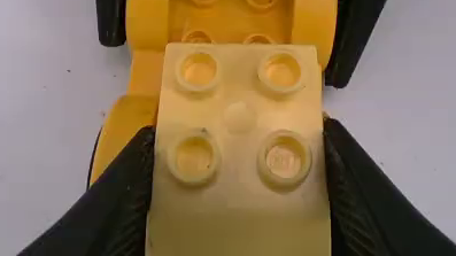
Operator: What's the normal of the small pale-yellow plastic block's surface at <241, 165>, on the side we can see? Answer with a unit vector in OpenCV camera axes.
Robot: x=-0.03, y=-0.15, z=-0.99
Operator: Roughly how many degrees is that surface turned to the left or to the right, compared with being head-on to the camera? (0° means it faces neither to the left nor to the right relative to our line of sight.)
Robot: 0°
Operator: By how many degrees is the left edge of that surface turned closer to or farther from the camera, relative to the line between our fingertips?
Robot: 0°
